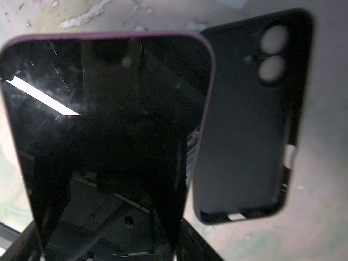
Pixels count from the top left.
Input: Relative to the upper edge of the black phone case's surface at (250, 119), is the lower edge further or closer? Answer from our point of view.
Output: further
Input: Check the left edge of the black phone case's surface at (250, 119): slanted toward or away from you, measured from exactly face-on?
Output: toward me
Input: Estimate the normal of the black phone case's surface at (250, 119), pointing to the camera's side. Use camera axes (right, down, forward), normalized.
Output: x=0.34, y=0.32, z=-0.88
